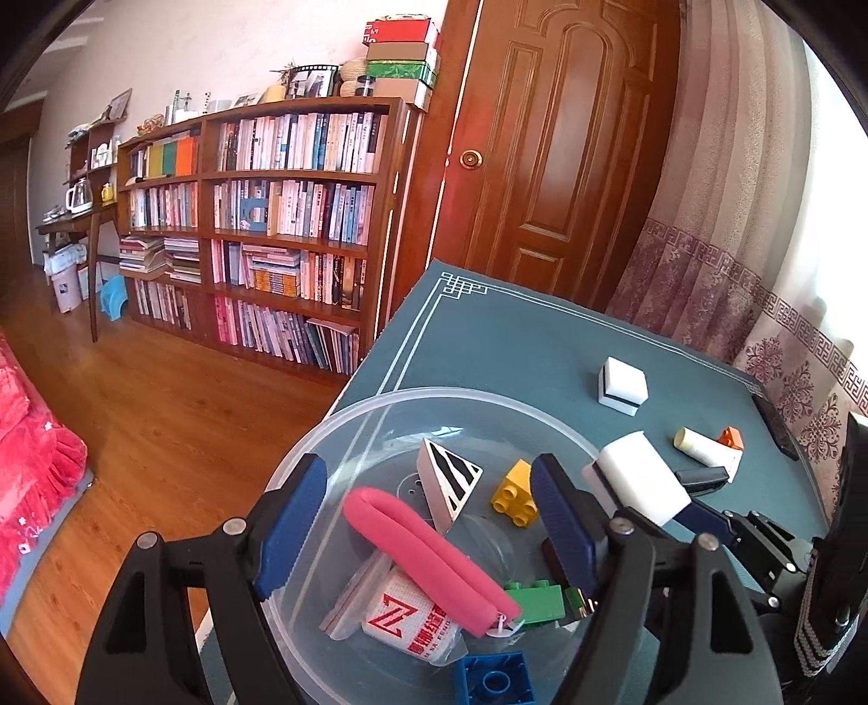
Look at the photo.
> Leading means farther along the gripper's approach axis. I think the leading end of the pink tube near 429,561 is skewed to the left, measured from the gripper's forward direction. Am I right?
Yes.
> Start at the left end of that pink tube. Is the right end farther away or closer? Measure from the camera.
Closer.
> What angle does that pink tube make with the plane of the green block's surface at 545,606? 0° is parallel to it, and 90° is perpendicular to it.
16°.
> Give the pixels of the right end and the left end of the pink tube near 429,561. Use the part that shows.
506,628 and 357,486
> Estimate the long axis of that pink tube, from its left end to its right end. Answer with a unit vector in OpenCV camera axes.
x=0.65, y=0.28, z=-0.71
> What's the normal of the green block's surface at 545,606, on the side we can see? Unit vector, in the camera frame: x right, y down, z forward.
x=0.16, y=-0.81, z=-0.56
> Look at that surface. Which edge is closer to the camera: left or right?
Left.
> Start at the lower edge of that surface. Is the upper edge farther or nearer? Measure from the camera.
Farther.
